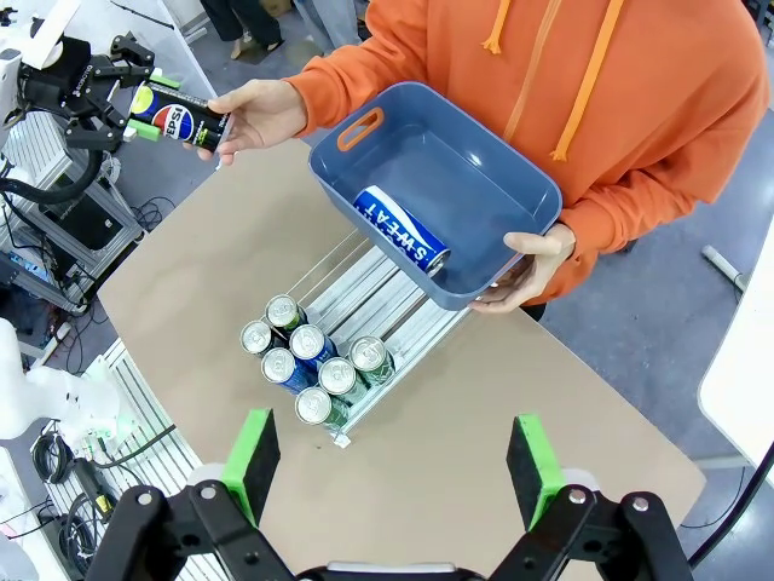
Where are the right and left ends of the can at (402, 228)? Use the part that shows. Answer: (443, 265) and (360, 192)
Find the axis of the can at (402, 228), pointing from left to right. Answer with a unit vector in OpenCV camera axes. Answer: x=0.69, y=0.67, z=-0.28
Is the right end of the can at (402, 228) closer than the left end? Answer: Yes
